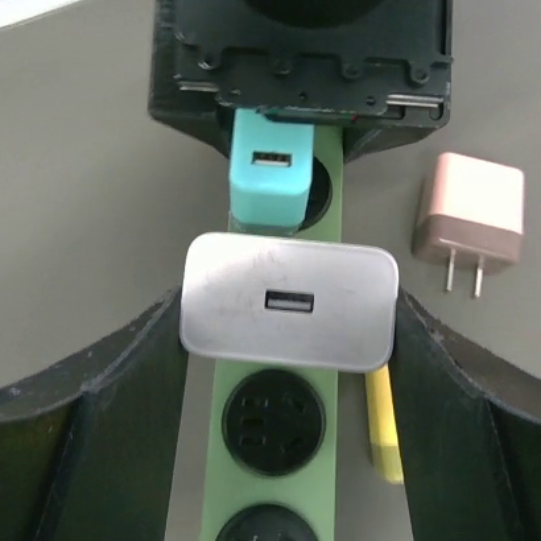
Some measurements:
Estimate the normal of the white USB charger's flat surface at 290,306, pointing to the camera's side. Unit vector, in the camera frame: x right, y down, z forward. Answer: x=-0.05, y=-0.09, z=-0.99
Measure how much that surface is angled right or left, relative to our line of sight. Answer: 0°
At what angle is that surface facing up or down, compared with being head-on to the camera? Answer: up by 1°
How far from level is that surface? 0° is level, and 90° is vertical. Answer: 10°
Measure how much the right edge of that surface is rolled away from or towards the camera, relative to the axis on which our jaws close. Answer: 0°
